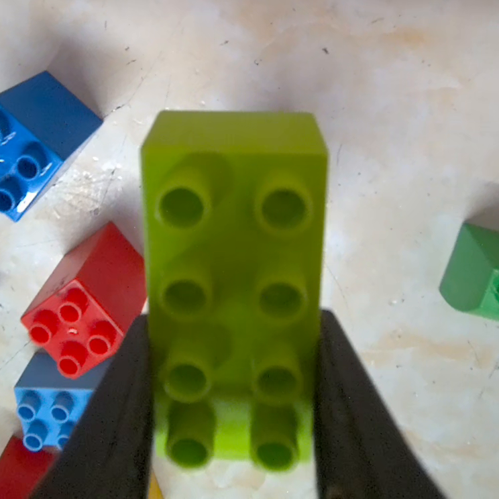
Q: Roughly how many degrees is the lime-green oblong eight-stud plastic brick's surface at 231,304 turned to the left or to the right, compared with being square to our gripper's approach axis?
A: to the left by 3 degrees
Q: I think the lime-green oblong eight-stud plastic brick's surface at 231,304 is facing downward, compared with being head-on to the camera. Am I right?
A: yes
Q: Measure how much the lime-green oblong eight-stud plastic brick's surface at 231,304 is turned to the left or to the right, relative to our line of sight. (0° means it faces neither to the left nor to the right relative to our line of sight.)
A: to the left by 3 degrees
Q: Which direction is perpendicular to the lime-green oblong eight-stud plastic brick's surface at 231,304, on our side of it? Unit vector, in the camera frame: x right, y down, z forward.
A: (0.00, 0.47, -0.88)
